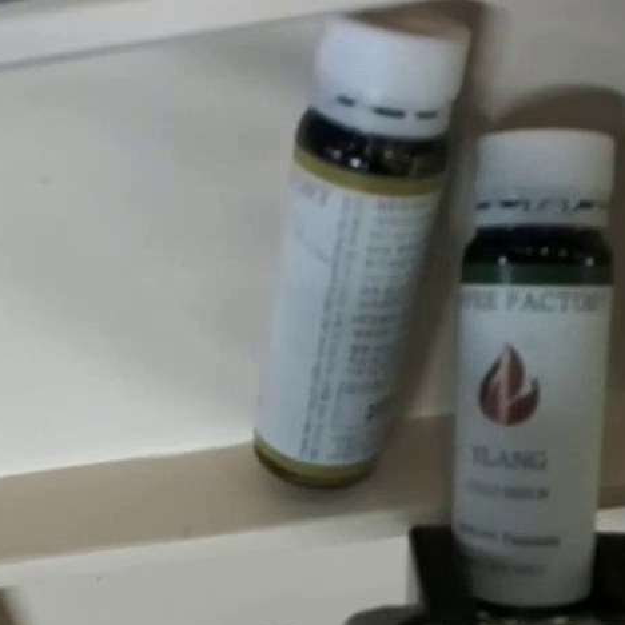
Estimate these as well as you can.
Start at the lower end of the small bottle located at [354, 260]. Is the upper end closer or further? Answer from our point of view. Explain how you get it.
Ends: upper [404, 7]; lower [309, 486]
Axis, lower to upper (right, down, forward): [0.16, -0.88, -0.44]
Result: Closer.

